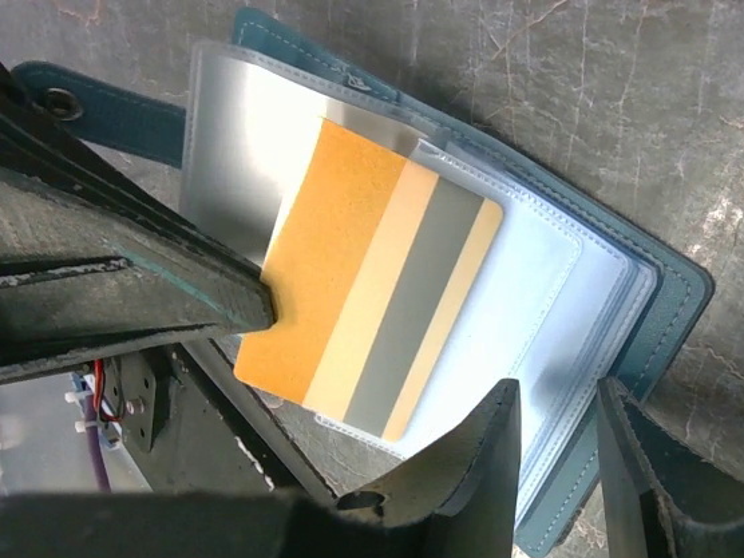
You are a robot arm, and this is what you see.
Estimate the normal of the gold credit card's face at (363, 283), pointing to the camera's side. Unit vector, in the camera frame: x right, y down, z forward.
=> x=-0.22, y=0.37, z=-0.90
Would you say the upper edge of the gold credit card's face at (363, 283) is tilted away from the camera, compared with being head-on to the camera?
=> no
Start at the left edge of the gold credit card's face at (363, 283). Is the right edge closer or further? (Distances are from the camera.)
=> closer
